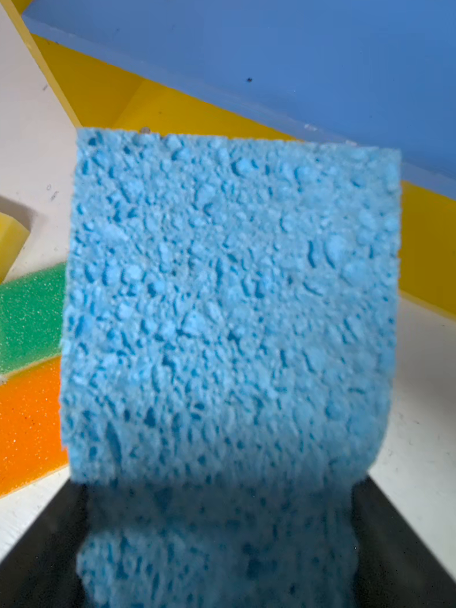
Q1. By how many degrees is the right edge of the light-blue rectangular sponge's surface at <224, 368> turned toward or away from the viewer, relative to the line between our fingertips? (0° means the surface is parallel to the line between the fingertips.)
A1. 0°

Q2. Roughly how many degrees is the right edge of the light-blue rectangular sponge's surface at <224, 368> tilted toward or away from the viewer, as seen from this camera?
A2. Away by 1°

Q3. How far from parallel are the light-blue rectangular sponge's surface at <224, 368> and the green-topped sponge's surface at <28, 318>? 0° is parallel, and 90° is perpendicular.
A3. 15°

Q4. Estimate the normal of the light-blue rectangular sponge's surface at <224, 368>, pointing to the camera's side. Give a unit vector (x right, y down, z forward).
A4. x=0.03, y=0.02, z=-1.00

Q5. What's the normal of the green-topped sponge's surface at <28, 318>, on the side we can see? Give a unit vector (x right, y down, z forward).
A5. x=-0.04, y=-0.23, z=-0.97

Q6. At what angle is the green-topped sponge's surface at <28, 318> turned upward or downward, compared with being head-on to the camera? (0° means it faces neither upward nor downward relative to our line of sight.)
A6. Up by 14°

